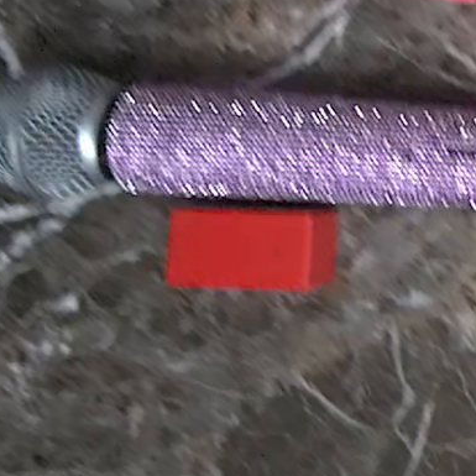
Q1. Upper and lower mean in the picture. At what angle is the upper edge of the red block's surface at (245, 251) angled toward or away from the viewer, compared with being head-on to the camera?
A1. Toward by 7°

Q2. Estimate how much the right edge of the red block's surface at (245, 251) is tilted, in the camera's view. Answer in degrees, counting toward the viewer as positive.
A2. 26

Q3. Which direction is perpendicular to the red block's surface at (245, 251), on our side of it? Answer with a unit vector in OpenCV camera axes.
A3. [-0.45, 0.09, -0.89]

